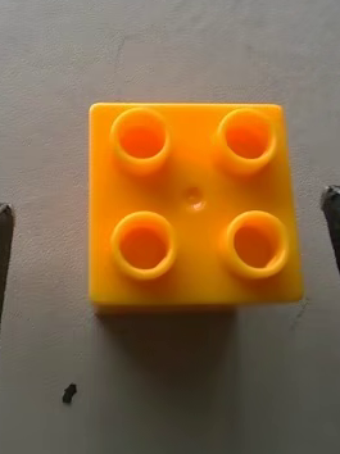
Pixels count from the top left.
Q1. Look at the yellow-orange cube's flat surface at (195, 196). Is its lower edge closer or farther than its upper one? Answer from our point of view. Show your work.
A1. Normal (right, down, forward): x=0.14, y=-0.21, z=-0.97
Result: Closer

